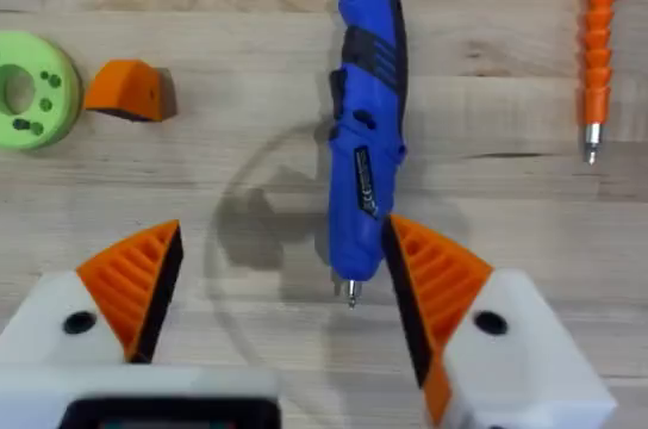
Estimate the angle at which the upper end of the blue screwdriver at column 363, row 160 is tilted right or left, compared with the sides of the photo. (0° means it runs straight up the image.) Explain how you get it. Ends: upper column 375, row 0; lower column 352, row 307
Result: 4 deg right
